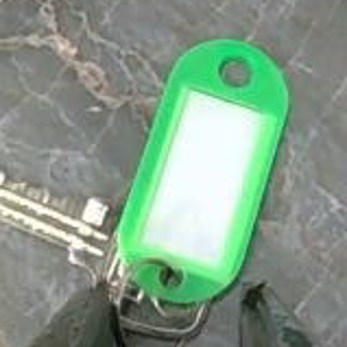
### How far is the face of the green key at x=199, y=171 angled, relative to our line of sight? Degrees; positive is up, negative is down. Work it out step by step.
Normal (right, down, forward): (0.12, -0.27, -0.96)
Result: 16

